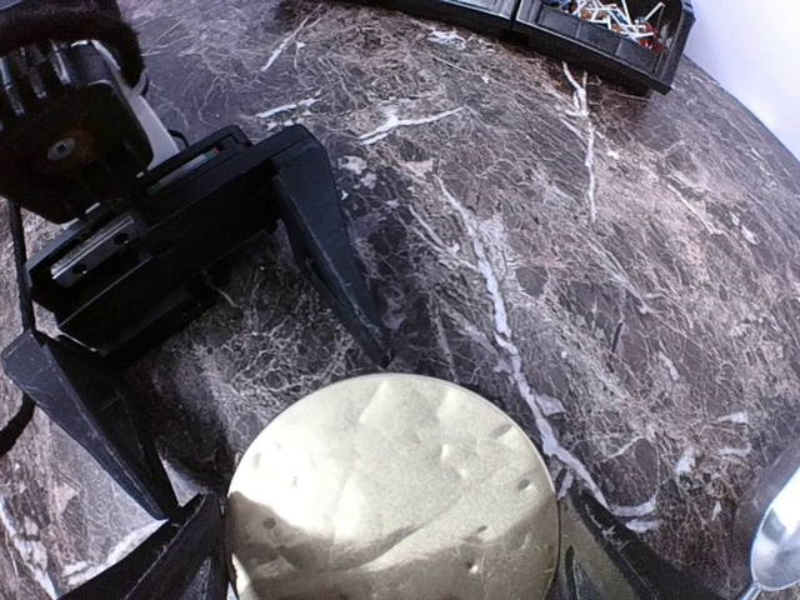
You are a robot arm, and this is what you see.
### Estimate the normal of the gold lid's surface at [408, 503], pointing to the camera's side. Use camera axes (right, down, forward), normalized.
(0.00, -0.49, -0.87)

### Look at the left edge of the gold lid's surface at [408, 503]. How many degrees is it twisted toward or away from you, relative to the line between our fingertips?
1° away from me.

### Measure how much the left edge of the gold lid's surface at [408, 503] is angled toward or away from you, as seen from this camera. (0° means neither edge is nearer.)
1° toward me.

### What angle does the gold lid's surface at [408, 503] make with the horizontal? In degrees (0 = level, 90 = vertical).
3°.

